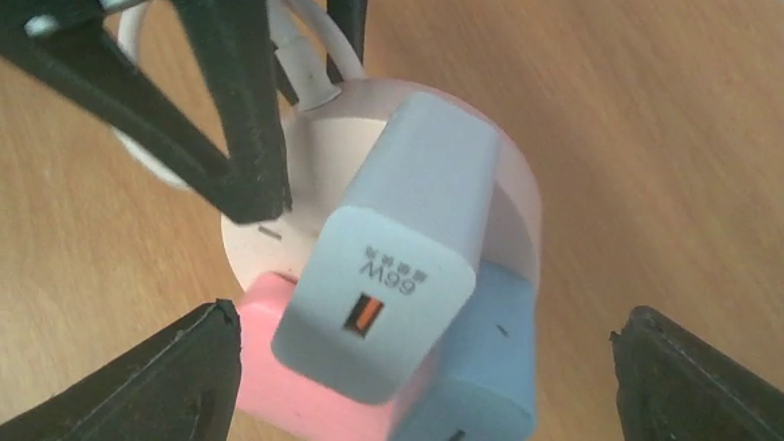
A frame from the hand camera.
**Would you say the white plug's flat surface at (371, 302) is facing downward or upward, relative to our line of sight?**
down

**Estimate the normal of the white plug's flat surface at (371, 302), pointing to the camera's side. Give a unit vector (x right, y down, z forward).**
[-0.33, 0.57, -0.75]

